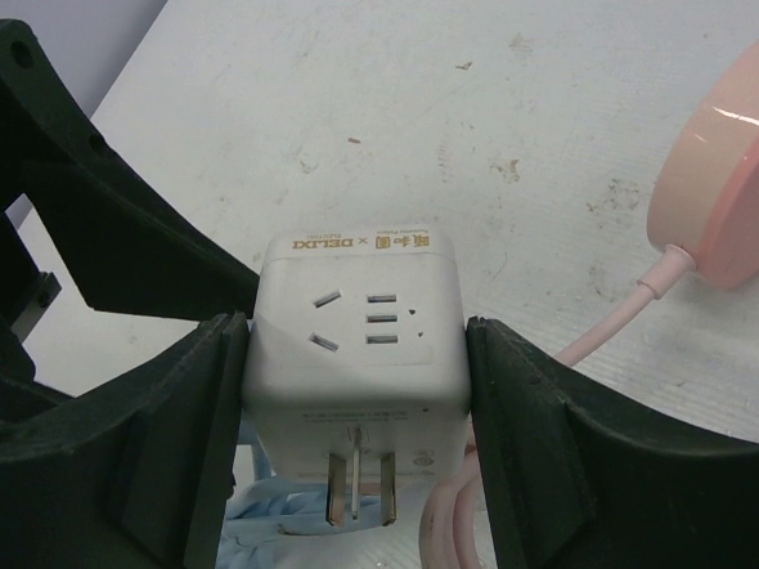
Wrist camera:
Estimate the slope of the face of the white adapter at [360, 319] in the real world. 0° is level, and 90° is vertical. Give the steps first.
Normal (right, down, forward): x=-0.06, y=-0.62, z=-0.78
Up: x=-0.47, y=-0.37, z=-0.80
Result: 28 degrees
